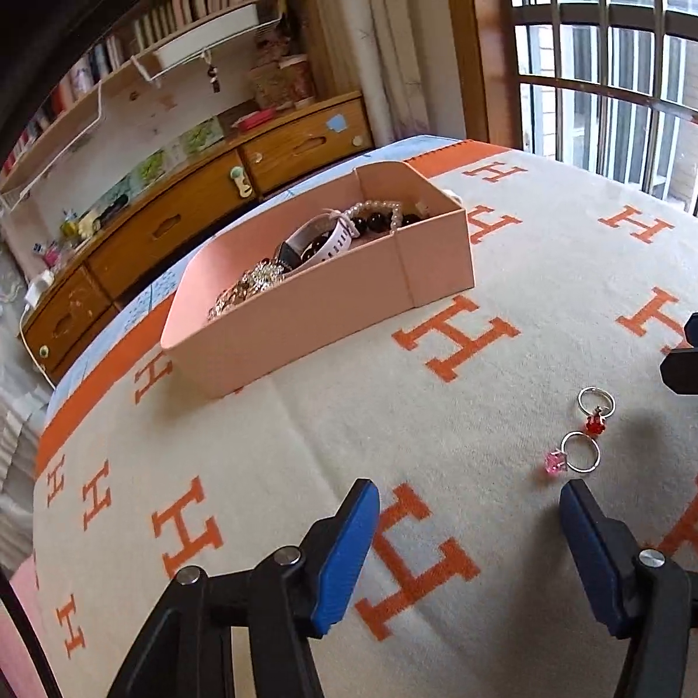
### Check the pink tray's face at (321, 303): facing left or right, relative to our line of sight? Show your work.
Normal (right, down, forward): x=0.19, y=0.65, z=-0.74
Result: right

